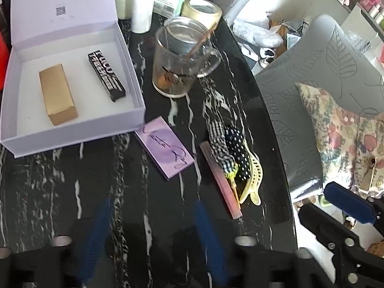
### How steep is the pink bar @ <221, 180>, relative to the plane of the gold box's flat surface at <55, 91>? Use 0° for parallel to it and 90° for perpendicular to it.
2 degrees.

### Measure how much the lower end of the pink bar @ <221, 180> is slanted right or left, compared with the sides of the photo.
Right by 26 degrees.

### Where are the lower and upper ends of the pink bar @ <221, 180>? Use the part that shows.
<238, 218> and <201, 142>

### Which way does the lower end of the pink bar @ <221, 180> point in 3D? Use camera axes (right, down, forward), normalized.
[0.45, 0.85, -0.27]

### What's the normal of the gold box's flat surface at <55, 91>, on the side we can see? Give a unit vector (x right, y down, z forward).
[0.32, -0.39, -0.86]

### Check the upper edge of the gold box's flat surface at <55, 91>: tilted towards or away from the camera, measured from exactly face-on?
Away.

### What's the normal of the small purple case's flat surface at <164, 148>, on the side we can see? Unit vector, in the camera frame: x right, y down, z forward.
[0.28, -0.39, -0.88]

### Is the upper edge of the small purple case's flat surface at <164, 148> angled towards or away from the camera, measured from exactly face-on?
Away.

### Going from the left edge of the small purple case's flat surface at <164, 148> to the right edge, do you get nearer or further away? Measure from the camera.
Further away.

